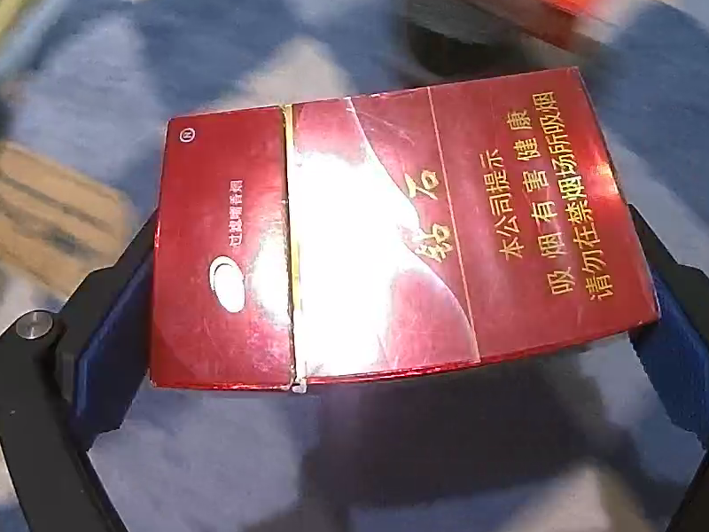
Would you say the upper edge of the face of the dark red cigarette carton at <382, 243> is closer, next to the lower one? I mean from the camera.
No
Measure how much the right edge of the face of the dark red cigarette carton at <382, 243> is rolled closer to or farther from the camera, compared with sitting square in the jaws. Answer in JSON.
{"direction": "closer", "degrees": 5}
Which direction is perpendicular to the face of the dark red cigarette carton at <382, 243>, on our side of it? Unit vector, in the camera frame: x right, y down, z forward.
x=-0.14, y=-0.27, z=-0.95
